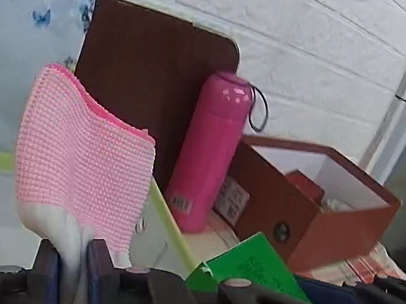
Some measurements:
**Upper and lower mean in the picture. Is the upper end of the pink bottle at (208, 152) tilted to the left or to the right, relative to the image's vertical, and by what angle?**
To the right by 21 degrees.

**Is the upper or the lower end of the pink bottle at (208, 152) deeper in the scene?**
The lower end.

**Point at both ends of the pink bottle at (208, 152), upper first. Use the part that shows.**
(236, 74) and (176, 229)

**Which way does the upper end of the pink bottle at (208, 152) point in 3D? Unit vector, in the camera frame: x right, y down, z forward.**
[0.34, -0.89, -0.31]

